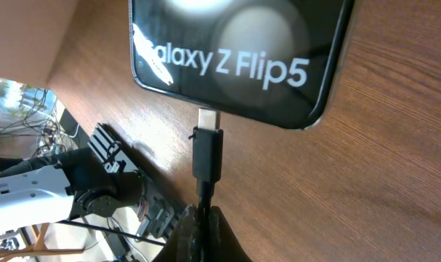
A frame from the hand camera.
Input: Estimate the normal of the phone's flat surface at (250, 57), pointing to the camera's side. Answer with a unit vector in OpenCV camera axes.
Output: x=-0.44, y=0.21, z=-0.87
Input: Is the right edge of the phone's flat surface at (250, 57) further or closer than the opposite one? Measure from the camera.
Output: closer
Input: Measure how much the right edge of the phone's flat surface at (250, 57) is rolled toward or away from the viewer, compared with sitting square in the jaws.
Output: 29° toward
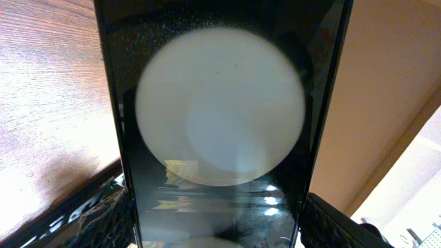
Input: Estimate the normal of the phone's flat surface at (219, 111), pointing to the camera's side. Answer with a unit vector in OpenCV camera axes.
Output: x=-0.01, y=0.38, z=-0.92
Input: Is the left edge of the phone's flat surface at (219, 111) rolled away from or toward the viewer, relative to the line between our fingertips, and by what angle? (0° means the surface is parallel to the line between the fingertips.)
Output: 0°
